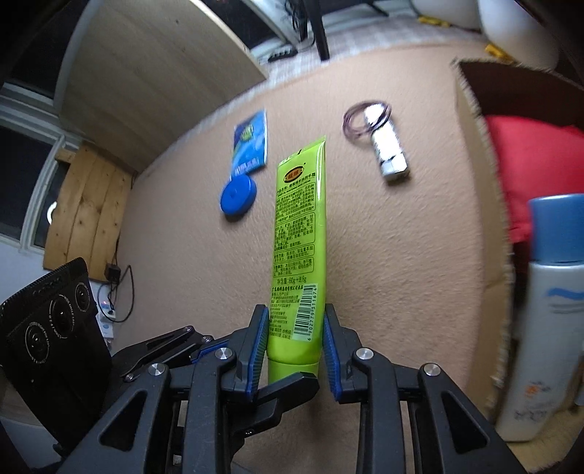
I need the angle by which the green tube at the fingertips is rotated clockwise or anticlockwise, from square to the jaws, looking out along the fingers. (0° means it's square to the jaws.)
3° clockwise

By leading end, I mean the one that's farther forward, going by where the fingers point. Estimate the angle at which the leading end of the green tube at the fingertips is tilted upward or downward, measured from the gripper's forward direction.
61° upward

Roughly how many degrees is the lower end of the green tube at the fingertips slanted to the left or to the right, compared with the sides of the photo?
2° to the left

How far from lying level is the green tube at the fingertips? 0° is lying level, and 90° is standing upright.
2°

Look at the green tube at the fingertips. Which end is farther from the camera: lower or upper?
The upper end

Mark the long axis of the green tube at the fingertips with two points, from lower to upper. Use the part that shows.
(292, 384) and (302, 135)

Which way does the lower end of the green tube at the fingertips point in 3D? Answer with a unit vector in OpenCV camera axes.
x=-0.05, y=0.95, z=-0.32

